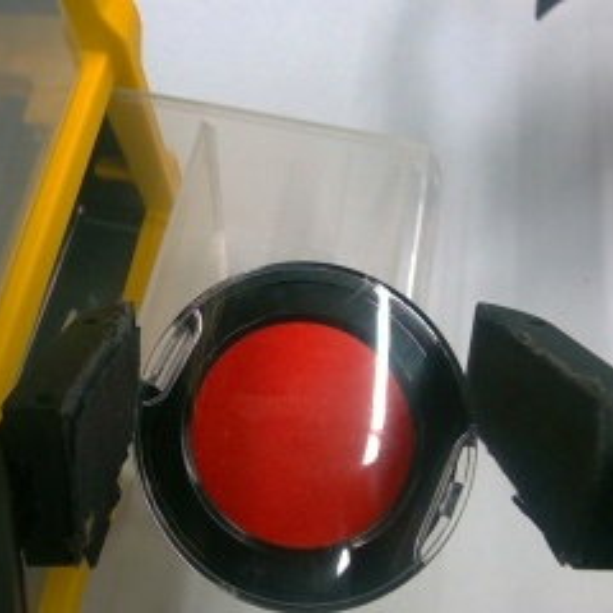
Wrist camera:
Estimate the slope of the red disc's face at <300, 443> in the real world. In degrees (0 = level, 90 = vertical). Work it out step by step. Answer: Normal (right, down, forward): x=0.08, y=-0.30, z=-0.95
Up: x=0.05, y=-0.34, z=-0.94
Result: 3 degrees
